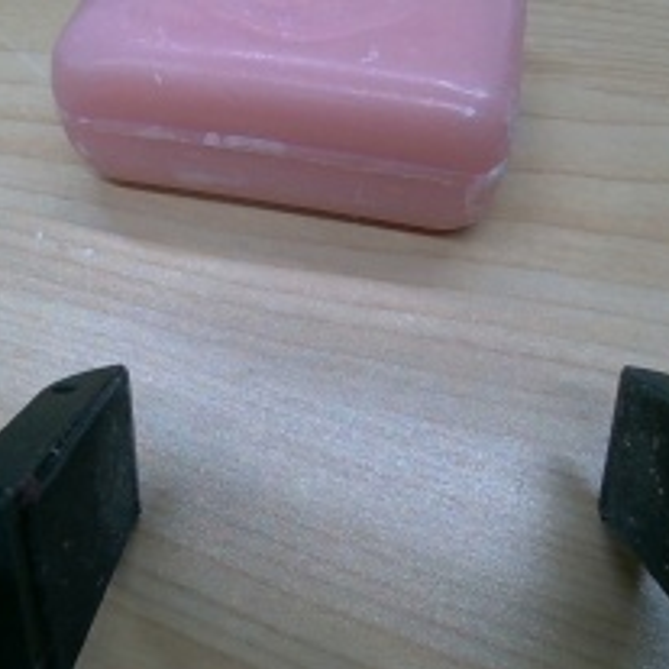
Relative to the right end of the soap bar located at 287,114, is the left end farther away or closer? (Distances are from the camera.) Farther away
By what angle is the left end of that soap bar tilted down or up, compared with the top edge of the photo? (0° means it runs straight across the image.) 3 degrees up
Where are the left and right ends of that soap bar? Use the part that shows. 53,102 and 514,126
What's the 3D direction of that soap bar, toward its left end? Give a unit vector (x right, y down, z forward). x=-0.99, y=-0.09, z=0.09
